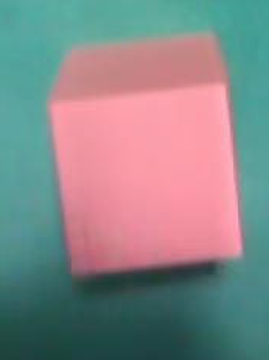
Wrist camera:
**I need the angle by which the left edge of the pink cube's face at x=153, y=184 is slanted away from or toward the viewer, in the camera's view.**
1° away from the viewer

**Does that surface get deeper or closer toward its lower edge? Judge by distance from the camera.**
deeper

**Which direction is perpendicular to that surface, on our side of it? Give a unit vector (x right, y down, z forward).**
x=-0.04, y=0.41, z=-0.91

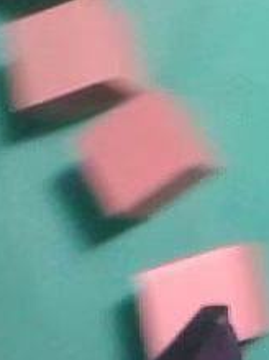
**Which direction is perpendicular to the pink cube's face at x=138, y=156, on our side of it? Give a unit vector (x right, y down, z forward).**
x=-0.37, y=-0.07, z=-0.93

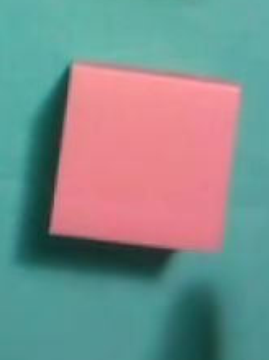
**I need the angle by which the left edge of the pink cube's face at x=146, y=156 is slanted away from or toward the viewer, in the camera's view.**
3° toward the viewer

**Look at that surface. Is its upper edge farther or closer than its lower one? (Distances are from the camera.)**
closer

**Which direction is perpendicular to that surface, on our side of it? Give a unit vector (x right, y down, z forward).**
x=0.04, y=0.22, z=-0.98

